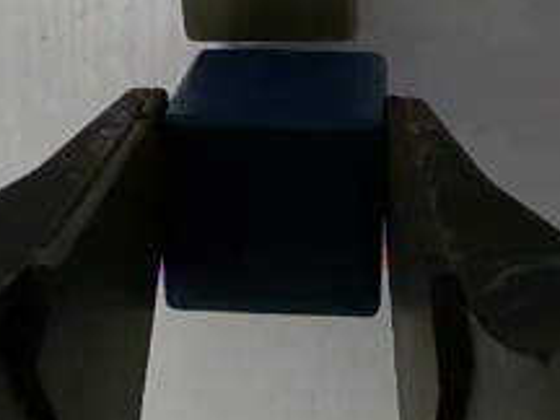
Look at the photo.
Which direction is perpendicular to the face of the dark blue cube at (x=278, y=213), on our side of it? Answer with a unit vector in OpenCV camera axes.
x=-0.09, y=0.48, z=-0.87

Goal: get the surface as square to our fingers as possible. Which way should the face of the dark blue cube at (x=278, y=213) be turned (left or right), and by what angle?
turn it right by 4 degrees

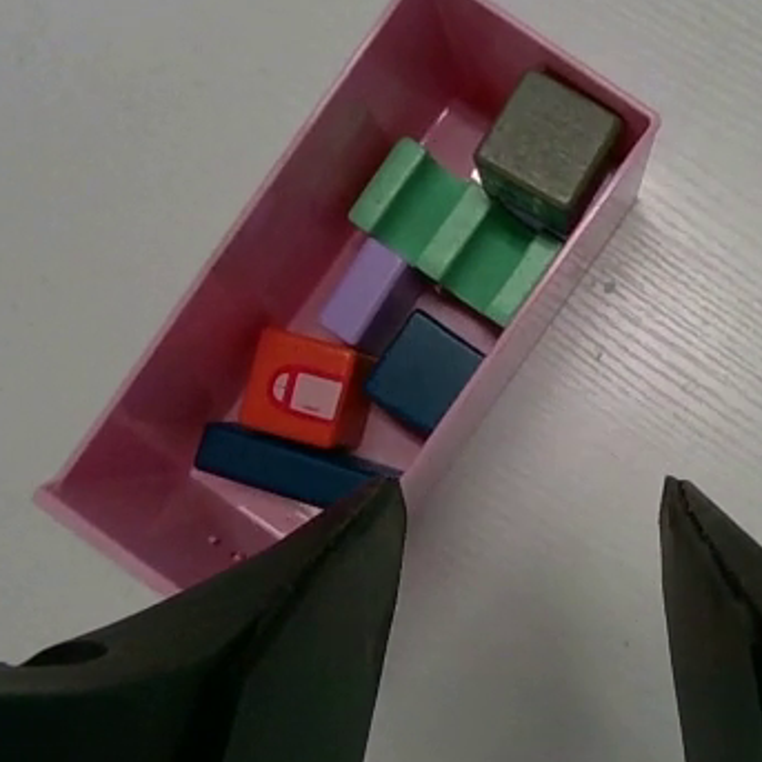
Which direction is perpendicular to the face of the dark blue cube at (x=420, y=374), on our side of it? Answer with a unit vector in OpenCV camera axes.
x=-0.21, y=-0.06, z=-0.98

